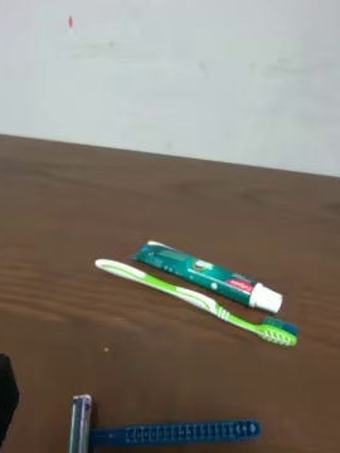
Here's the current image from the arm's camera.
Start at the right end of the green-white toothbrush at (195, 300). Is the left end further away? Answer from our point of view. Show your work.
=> Ends: left (97, 258); right (295, 343)
Axis, right to left (right, down, forward): (-0.87, -0.33, 0.38)
Result: Yep
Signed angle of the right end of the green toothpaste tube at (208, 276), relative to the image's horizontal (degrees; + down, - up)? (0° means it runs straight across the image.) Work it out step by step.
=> Ends: right (280, 305); left (137, 246)
Result: 22
